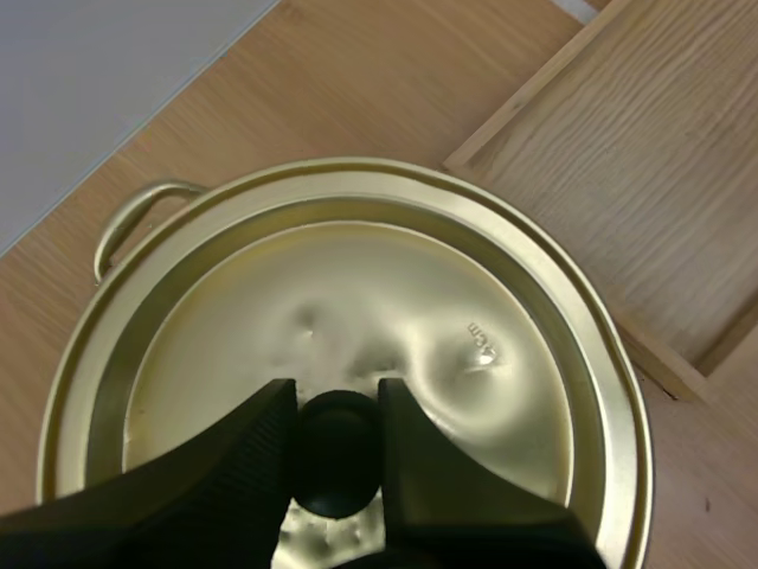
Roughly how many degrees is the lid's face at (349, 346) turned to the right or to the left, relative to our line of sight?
5° to the left.
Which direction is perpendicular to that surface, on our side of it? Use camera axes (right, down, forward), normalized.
[-0.03, -0.08, -1.00]
